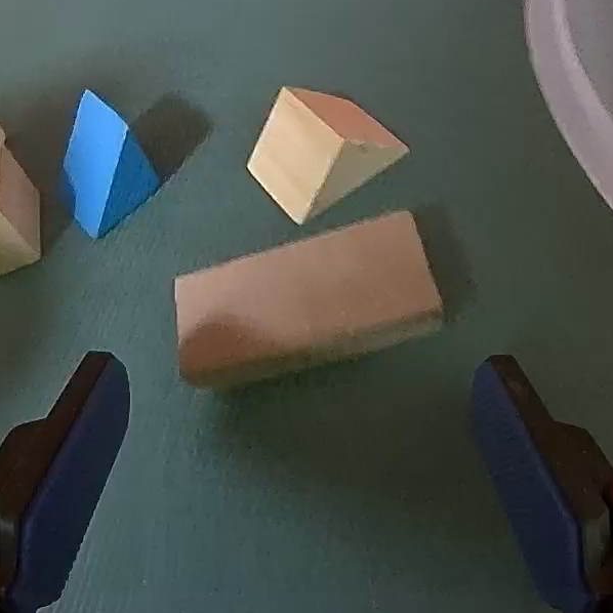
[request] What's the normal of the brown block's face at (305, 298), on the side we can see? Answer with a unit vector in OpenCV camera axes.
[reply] (-0.22, -0.40, -0.89)
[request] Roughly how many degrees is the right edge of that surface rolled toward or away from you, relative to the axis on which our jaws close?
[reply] 14° toward
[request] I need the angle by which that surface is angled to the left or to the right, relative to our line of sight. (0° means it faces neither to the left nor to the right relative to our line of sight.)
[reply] 14° left
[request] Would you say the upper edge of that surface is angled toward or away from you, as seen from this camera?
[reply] away
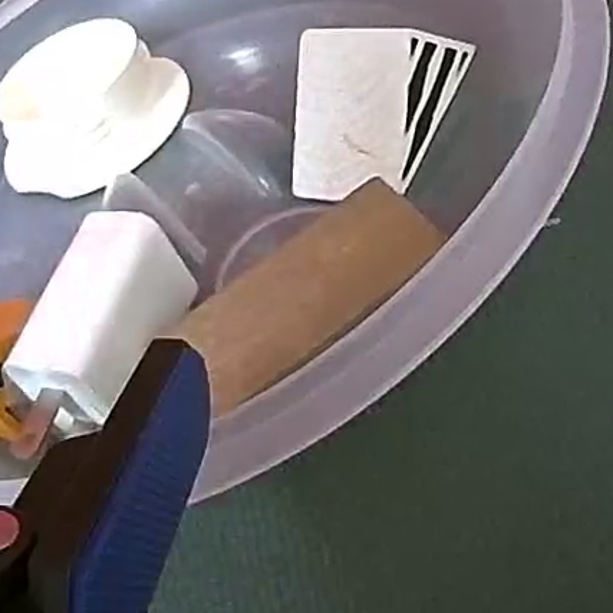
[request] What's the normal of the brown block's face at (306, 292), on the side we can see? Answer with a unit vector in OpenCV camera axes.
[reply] (-0.31, -0.52, -0.80)
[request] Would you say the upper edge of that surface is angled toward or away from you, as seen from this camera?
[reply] away
